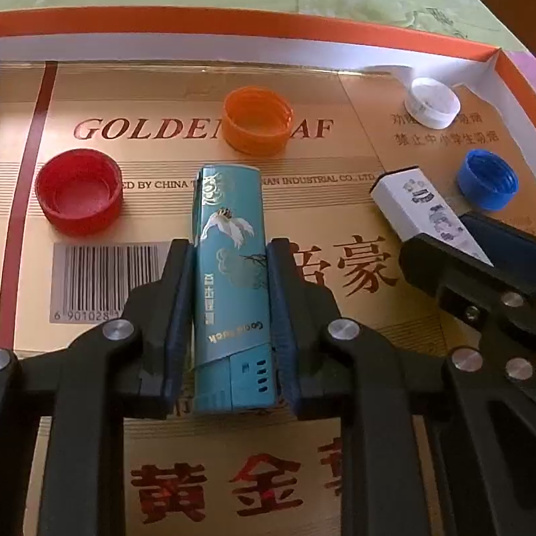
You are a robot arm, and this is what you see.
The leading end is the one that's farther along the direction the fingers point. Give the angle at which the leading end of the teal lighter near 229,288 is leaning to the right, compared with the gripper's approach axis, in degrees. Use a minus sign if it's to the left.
-2
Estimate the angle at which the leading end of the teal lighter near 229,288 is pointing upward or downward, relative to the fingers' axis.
37 degrees up
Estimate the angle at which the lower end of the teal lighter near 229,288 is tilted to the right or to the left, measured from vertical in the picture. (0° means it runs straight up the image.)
2 degrees right
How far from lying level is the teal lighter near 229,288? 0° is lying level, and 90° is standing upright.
3 degrees
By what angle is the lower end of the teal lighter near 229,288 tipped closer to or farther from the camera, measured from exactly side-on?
20 degrees closer
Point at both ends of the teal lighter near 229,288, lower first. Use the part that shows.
234,411 and 225,164
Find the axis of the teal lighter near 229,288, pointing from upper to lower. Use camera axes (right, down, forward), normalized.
x=0.08, y=0.93, z=-0.35
